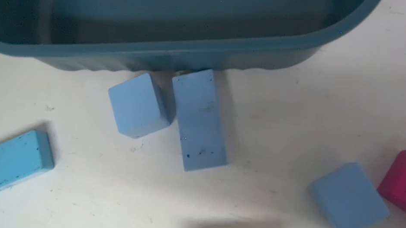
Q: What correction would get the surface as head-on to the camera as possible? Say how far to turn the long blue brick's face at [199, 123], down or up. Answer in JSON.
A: {"turn": "down", "degrees": 9}
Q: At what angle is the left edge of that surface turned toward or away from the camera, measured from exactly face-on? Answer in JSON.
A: {"direction": "away", "degrees": 6}
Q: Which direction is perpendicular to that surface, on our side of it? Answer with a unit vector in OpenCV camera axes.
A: [-0.09, -0.19, -0.98]
